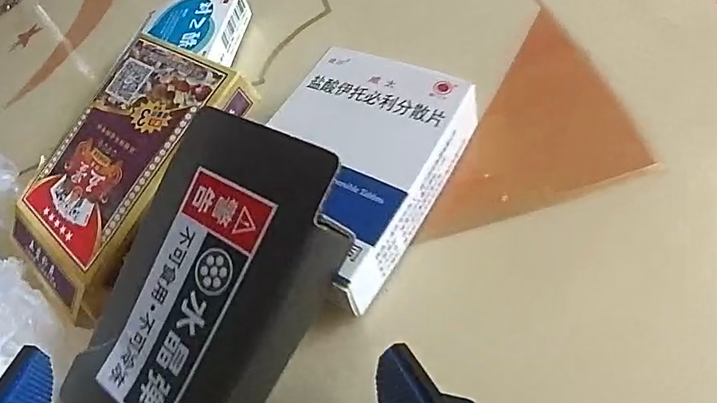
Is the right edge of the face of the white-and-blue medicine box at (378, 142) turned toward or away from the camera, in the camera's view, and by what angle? 11° toward the camera
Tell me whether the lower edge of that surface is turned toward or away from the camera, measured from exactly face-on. toward the camera
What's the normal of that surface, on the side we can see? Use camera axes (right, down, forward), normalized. x=-0.17, y=-0.56, z=-0.81
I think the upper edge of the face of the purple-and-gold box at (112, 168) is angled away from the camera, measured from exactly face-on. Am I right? yep
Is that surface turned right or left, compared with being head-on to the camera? left
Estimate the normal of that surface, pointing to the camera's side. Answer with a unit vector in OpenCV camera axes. x=-0.21, y=-0.34, z=-0.92
